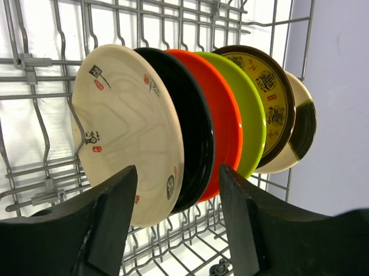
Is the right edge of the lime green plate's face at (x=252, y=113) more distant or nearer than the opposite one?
nearer
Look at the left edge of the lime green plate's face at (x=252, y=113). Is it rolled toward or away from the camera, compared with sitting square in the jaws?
away
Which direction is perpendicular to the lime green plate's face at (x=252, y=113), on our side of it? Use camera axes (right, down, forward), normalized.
[-0.62, 0.17, -0.77]
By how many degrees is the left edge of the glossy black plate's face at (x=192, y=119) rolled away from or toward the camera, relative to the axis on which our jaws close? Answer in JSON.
{"direction": "away", "degrees": 34}
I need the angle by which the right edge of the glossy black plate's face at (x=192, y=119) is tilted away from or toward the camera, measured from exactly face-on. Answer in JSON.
{"direction": "toward", "degrees": 33}
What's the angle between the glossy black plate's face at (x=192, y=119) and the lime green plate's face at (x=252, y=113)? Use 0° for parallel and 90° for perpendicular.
4°
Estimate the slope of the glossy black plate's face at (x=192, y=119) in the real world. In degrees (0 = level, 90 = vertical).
74°
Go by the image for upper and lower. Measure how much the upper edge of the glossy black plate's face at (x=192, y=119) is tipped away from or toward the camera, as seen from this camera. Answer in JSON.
{"direction": "toward", "degrees": 5}
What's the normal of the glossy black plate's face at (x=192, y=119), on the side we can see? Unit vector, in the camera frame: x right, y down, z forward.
[-0.57, 0.14, -0.81]
